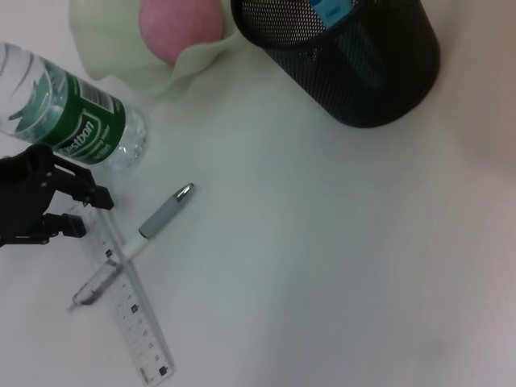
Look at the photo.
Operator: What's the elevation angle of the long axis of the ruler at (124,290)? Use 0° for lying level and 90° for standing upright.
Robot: 0 degrees.
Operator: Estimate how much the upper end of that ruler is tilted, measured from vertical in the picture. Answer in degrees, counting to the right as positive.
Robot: -23
